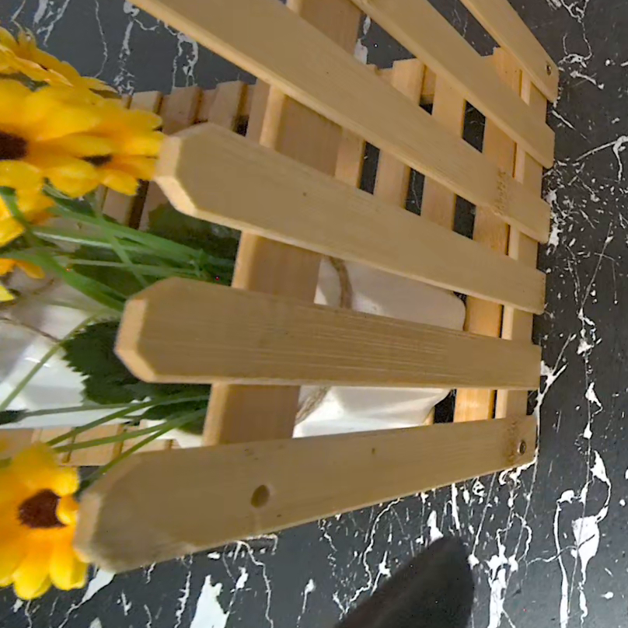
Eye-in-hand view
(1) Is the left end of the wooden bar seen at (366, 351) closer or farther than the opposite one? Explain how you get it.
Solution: Ends: left (118, 328); right (540, 368)
Axis, right to left (right, down, forward): (-0.72, -0.16, -0.67)
Result: closer
